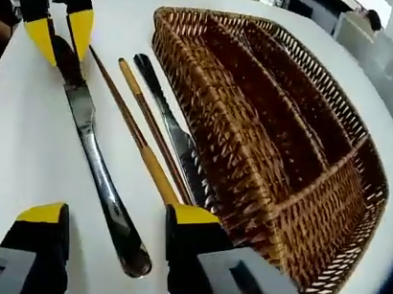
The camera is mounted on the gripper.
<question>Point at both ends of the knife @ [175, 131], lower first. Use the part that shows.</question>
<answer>[207, 209] and [138, 54]</answer>
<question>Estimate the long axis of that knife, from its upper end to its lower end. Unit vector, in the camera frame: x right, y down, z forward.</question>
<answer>(0.40, 0.84, -0.36)</answer>
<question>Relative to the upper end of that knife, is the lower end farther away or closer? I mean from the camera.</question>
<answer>Closer</answer>
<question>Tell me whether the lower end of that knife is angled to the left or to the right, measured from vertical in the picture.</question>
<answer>Right</answer>
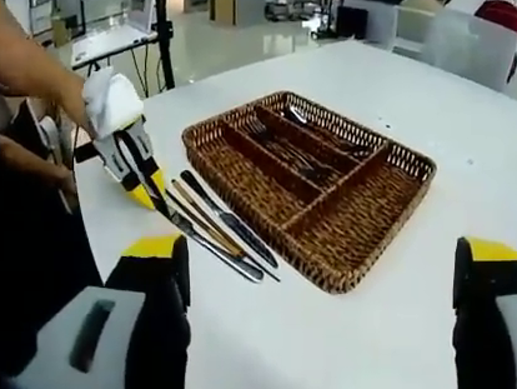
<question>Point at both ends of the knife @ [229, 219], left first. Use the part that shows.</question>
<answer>[182, 172] and [280, 263]</answer>
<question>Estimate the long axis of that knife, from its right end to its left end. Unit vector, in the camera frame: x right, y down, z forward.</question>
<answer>(-0.68, -0.51, 0.53)</answer>
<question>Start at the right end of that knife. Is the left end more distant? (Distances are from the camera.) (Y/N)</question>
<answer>Y</answer>
